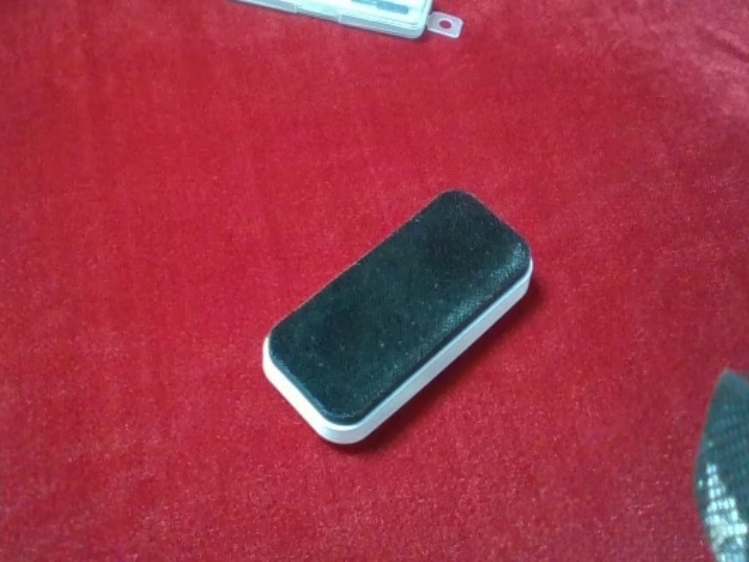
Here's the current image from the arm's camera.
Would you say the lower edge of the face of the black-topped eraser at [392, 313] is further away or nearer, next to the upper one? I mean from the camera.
nearer
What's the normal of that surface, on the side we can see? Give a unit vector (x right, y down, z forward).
[0.07, -0.48, -0.88]
